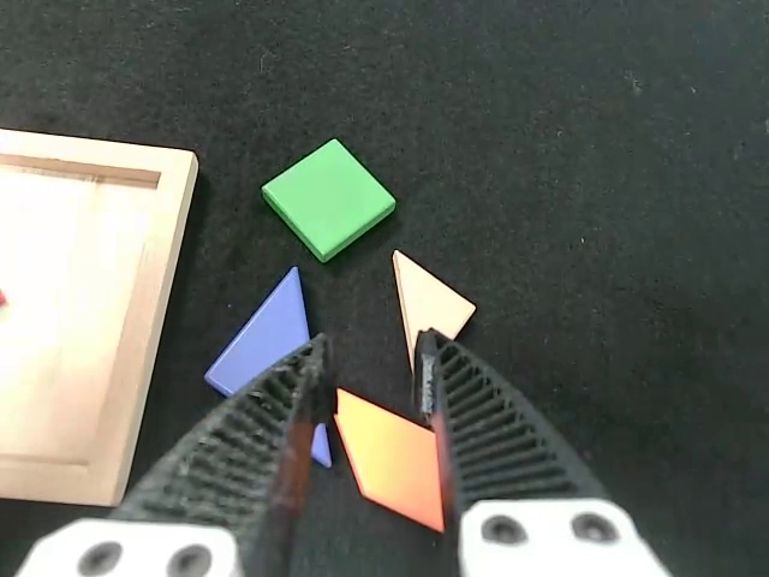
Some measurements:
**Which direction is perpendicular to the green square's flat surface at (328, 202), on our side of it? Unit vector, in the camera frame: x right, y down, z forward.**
x=0.10, y=-0.35, z=-0.93

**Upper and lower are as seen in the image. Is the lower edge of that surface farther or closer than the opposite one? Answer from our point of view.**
closer

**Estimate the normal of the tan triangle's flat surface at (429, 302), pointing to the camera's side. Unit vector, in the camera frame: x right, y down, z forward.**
x=0.10, y=-0.32, z=-0.94

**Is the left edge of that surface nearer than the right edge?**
yep

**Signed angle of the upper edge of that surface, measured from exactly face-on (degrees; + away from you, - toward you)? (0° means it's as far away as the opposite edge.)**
18

